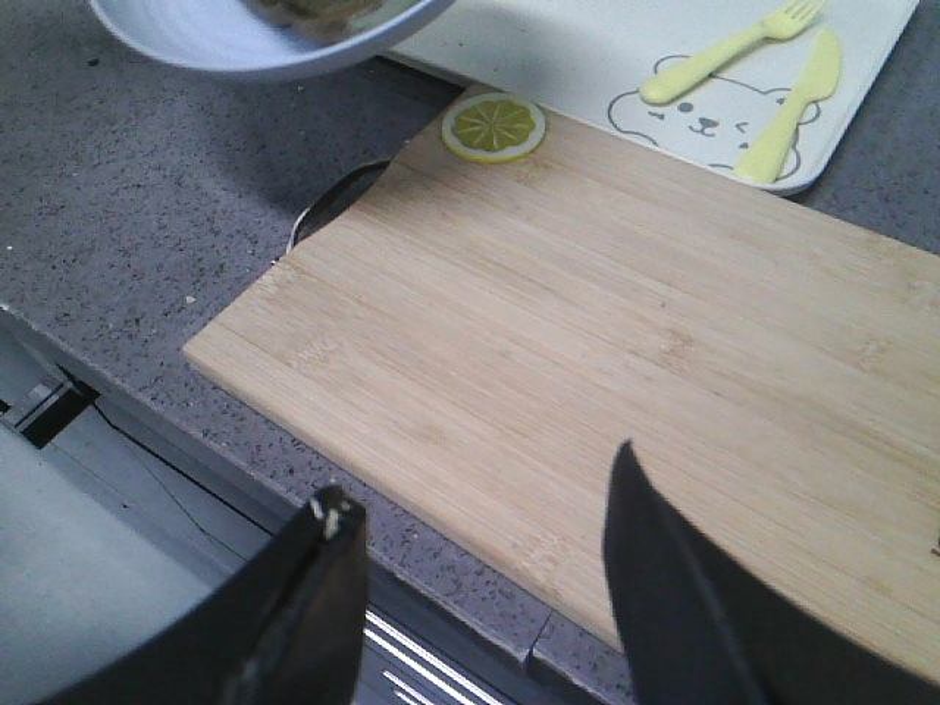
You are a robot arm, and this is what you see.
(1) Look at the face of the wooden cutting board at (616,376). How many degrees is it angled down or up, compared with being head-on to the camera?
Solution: 34° up
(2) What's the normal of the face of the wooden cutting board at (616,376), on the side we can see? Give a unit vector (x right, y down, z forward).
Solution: (-0.03, -0.57, -0.82)
